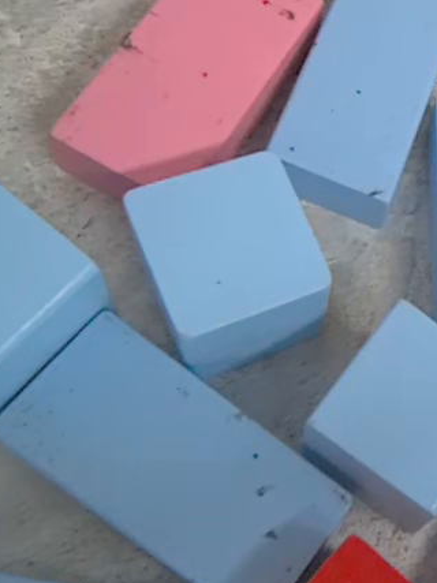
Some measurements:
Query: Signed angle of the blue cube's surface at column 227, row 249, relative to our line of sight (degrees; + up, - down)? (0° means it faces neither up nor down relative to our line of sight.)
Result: 20
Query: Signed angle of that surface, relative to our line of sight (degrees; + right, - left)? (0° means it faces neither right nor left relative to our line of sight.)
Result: -1
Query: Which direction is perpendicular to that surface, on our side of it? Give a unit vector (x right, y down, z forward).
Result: (-0.02, -0.31, -0.95)
